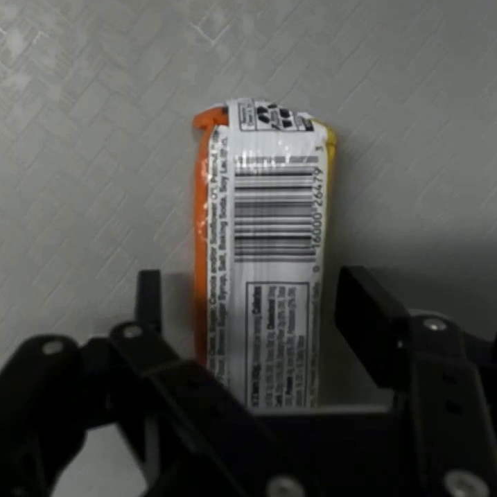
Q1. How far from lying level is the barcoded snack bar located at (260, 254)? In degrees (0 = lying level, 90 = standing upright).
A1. 2°.

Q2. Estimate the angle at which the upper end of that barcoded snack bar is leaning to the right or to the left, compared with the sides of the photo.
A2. To the right by 2°.

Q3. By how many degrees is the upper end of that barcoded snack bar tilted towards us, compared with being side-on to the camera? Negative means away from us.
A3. 8

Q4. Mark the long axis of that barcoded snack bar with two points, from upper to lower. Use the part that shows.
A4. (265, 98) and (256, 412)

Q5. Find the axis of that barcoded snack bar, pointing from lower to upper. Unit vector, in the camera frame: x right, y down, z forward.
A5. x=0.03, y=-0.99, z=-0.12

